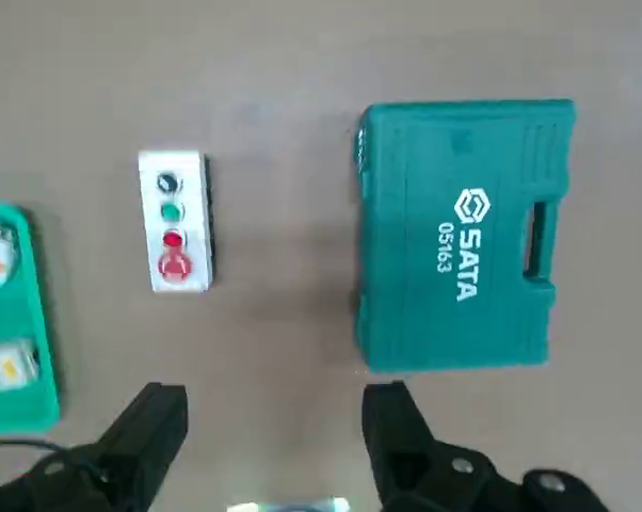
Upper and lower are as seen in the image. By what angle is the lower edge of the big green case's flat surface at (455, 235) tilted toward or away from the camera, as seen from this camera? away by 11°
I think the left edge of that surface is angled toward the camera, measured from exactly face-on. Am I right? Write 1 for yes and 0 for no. 1
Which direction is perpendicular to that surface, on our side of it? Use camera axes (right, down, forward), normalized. (0.09, 0.22, -0.97)
